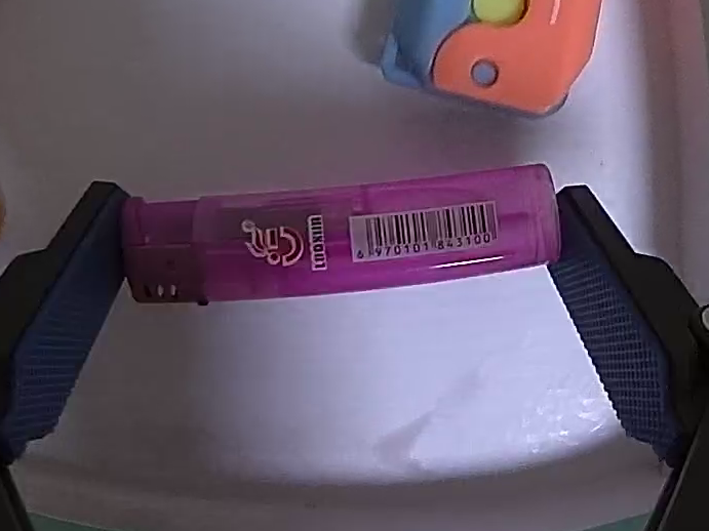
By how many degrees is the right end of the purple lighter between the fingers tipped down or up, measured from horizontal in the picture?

7 degrees up

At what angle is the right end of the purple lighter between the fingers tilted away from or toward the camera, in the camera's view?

1 degree away from the camera

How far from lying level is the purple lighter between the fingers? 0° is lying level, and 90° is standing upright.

5 degrees

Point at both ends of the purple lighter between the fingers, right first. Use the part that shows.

(557, 207) and (122, 257)

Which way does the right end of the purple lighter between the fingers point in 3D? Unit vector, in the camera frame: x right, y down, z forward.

[0.99, -0.12, 0.03]

